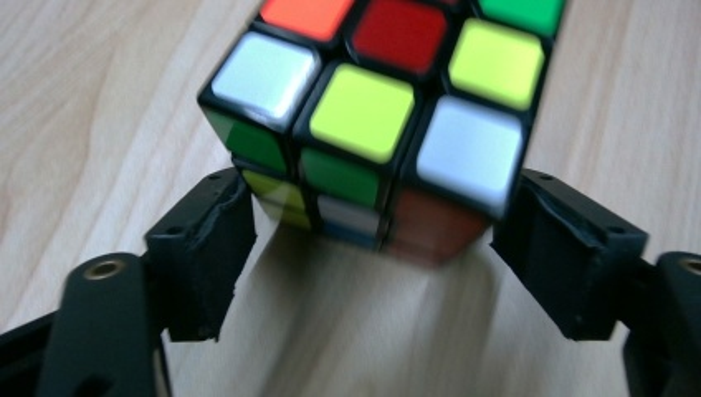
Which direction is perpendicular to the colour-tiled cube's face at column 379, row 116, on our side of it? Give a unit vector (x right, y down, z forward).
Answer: (0.01, -0.25, -0.97)
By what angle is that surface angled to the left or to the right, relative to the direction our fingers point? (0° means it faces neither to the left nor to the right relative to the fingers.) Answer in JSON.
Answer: {"direction": "right", "degrees": 1}
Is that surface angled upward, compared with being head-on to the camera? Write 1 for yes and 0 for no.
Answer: 1
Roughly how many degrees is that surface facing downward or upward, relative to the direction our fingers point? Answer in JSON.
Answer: {"direction": "up", "degrees": 32}
